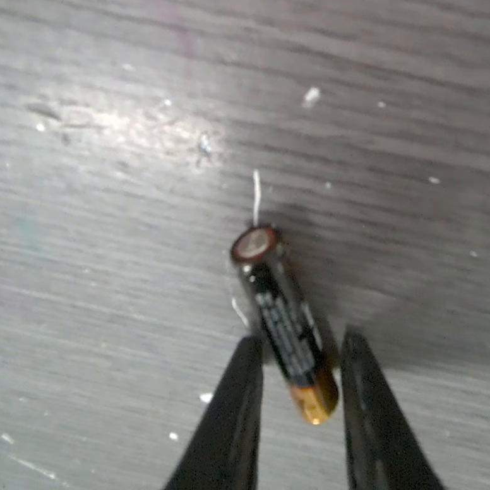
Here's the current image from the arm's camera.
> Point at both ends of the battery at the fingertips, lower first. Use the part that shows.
(x=327, y=419) and (x=247, y=229)
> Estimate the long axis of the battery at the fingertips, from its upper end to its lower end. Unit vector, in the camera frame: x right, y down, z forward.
x=0.39, y=0.79, z=0.47
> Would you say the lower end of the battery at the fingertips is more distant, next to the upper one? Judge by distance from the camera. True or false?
true
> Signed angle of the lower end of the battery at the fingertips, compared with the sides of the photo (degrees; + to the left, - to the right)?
-23
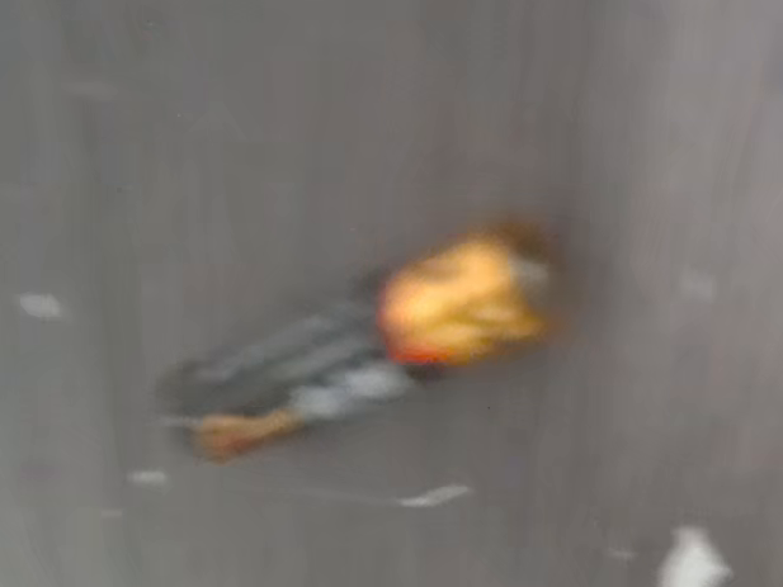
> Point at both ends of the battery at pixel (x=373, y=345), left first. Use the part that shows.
(x=173, y=437) and (x=554, y=262)
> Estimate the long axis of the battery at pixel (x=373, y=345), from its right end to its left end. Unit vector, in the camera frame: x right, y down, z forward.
x=-0.74, y=0.36, z=0.56
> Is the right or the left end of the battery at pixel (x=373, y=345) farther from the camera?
left
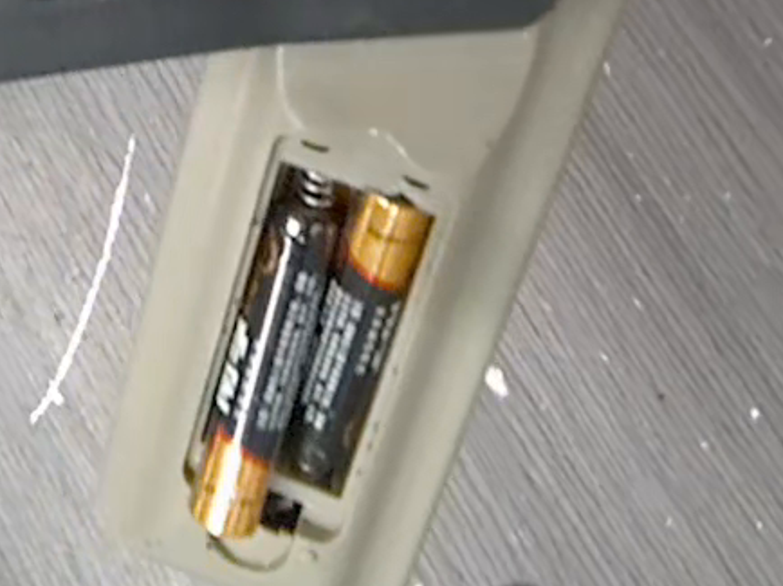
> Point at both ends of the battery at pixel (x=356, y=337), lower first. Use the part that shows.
(x=311, y=487) and (x=398, y=195)
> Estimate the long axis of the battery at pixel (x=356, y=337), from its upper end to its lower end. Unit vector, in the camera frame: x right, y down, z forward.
x=-0.28, y=0.80, z=0.53
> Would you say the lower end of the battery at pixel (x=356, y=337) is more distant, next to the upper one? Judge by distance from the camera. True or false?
true
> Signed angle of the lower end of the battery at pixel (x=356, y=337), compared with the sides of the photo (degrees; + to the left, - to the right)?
17
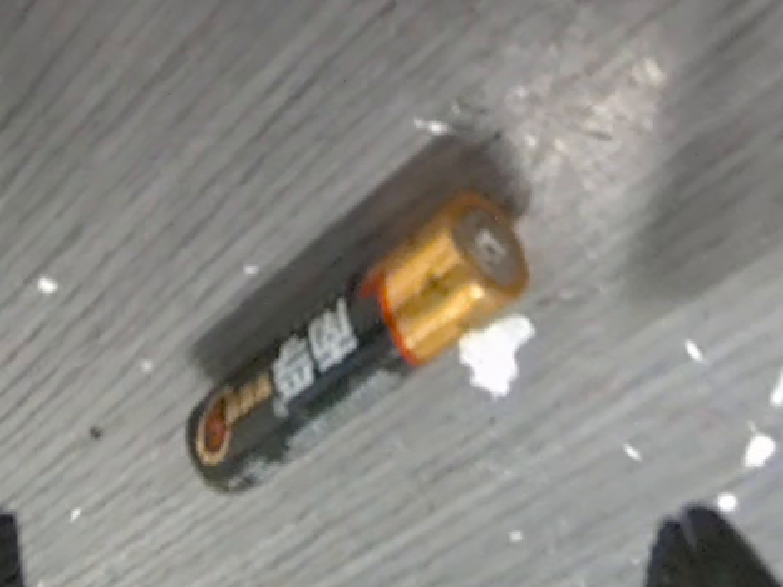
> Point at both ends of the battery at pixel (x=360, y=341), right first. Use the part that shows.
(x=513, y=221) and (x=197, y=468)
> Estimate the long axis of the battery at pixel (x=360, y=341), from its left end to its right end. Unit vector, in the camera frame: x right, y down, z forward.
x=0.68, y=-0.48, z=-0.55
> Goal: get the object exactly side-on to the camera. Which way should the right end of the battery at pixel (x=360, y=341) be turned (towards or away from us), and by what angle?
turn it 37° away from us
